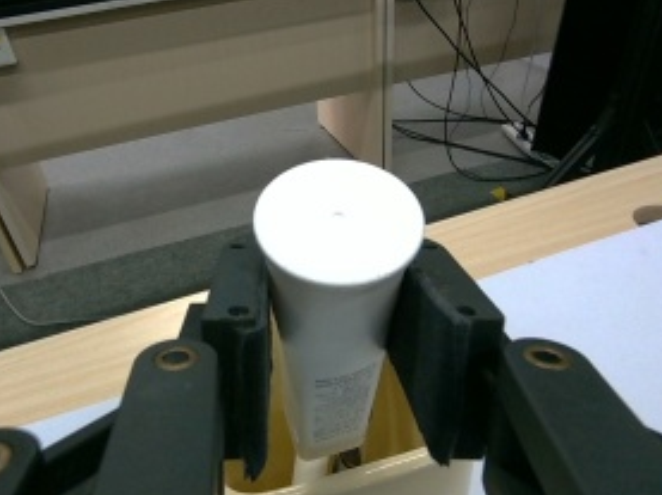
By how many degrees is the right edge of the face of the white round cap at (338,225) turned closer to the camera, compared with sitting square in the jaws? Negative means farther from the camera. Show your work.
Normal (right, down, forward): [0.04, -0.58, -0.81]
Line between the fingertips: [1.00, 0.00, 0.09]
Result: 1
